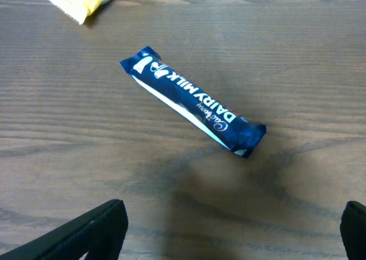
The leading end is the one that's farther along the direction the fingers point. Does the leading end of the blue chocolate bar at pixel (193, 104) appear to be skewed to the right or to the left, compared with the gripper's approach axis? Left.
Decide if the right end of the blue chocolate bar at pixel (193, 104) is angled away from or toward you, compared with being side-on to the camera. Toward.
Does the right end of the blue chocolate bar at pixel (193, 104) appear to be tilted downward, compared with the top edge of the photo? Yes.
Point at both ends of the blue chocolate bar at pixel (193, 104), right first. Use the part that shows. (253, 149) and (126, 53)
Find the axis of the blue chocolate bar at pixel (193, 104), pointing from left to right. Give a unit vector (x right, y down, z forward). (0.71, 0.58, -0.39)
